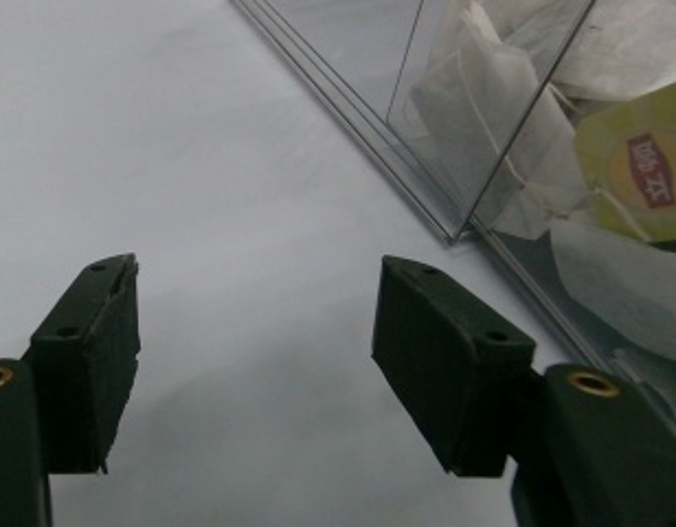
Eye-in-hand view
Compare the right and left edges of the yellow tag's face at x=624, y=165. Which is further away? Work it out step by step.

Normal (right, down, forward): (-0.83, 0.26, -0.49)
Result: left

